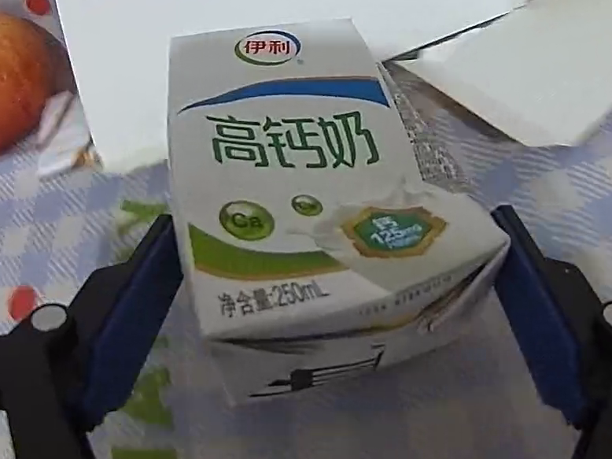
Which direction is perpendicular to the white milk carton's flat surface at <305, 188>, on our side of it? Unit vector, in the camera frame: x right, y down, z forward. [0.04, -0.60, -0.80]
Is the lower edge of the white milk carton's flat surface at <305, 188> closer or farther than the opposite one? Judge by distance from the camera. closer
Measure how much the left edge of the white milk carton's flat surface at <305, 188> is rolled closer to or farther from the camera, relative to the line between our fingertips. closer to the camera by 4 degrees
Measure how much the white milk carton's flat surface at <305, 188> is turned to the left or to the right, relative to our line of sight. to the right by 4 degrees
